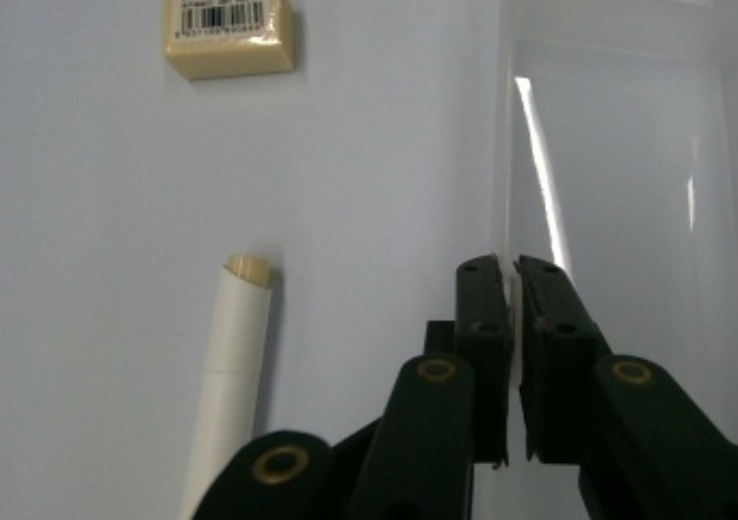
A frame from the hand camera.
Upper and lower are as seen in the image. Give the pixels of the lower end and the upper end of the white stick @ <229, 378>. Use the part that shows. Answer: <200, 518> and <254, 257>
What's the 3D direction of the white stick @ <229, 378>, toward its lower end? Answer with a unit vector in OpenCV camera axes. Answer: x=-0.16, y=0.98, z=-0.15
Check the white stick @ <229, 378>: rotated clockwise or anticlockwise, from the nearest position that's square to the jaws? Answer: Clockwise
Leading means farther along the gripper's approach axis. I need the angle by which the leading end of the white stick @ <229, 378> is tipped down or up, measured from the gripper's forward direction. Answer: Up by 62 deg
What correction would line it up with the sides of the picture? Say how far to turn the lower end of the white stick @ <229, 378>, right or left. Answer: Turn it right by 12 deg
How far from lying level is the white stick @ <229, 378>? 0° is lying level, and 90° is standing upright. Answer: 3 deg
